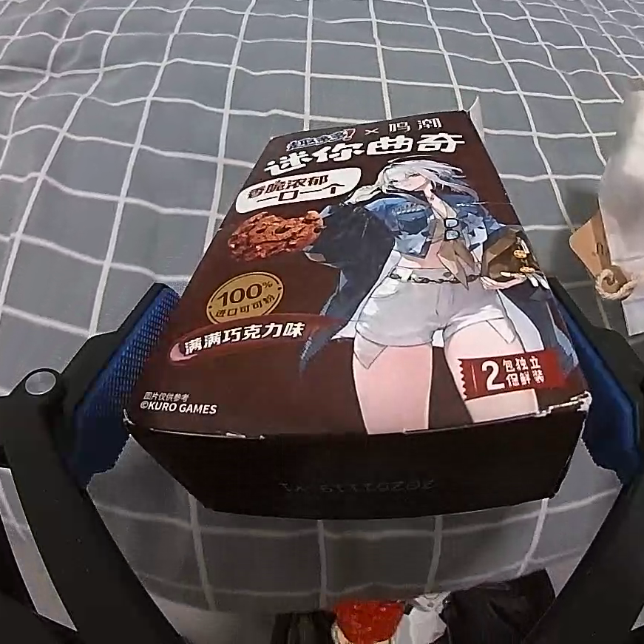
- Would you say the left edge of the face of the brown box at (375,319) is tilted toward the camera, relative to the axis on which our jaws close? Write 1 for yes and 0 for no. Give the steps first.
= Normal (right, down, forward): [-0.18, -0.68, -0.71]
Line between the fingertips: [1.00, 0.01, -0.05]
Result: 0
